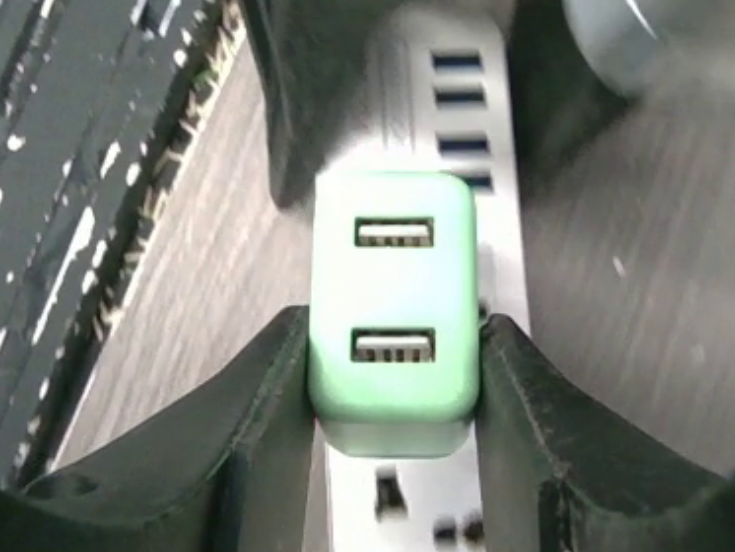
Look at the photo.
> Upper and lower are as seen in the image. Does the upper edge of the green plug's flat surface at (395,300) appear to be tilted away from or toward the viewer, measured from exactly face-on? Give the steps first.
Normal (right, down, forward): x=-0.06, y=-0.31, z=-0.95
Result: away from the viewer
